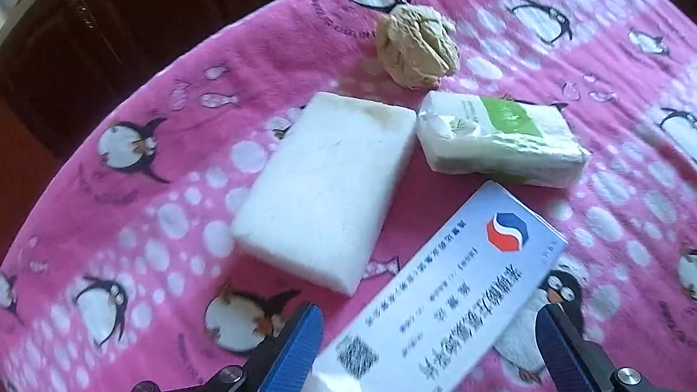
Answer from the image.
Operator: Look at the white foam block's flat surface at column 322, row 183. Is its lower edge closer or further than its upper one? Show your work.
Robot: Normal (right, down, forward): (-0.15, -0.49, -0.86)
Result: Closer
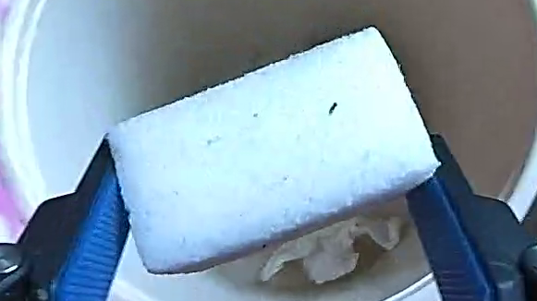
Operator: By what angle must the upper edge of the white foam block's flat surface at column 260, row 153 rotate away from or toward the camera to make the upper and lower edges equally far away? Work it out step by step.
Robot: Normal (right, down, forward): (-0.10, -0.18, -0.98)
Result: Turn it 10° toward the camera
